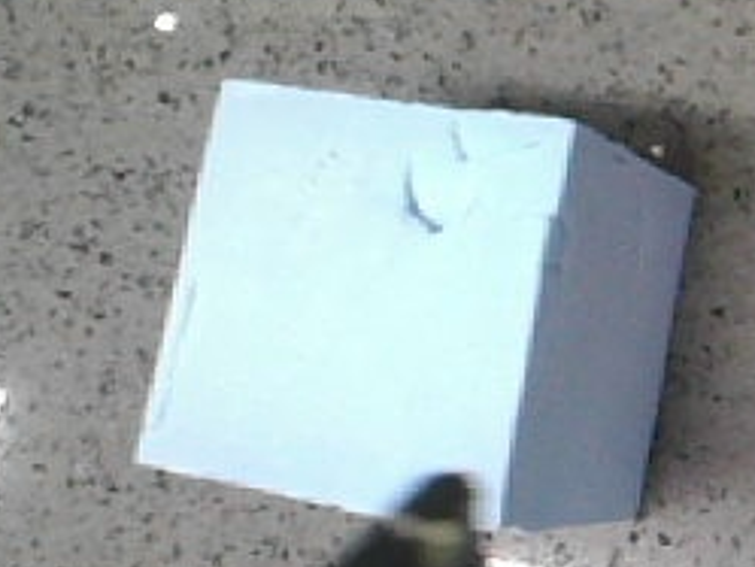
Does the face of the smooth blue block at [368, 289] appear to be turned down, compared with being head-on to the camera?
No.
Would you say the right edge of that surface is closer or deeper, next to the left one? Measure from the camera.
Closer.
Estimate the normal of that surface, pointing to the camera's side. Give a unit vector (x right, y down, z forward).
x=-0.49, y=-0.13, z=-0.86
